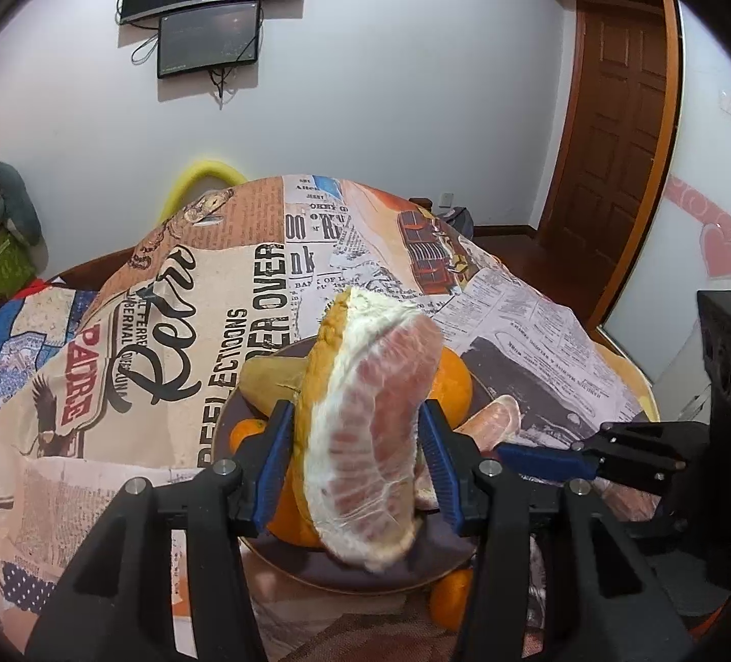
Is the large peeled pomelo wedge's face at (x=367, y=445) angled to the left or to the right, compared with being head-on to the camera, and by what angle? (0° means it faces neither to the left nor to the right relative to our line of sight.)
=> To the right by 36 degrees.
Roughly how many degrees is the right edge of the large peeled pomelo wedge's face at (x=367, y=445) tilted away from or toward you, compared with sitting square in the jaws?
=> Away from me by 32 degrees.
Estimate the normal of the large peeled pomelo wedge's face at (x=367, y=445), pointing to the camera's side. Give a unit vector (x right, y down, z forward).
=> [0.56, -0.03, -0.83]
